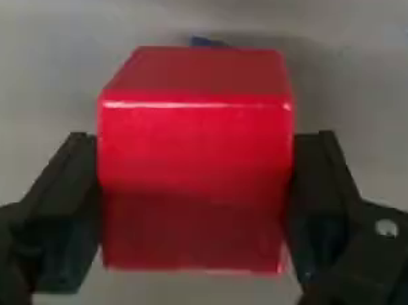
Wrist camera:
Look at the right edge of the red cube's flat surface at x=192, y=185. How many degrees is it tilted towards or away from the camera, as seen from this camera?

4° towards

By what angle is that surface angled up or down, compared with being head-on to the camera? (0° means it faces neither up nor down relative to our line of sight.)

26° down

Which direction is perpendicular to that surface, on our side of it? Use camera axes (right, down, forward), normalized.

x=-0.04, y=0.39, z=-0.92

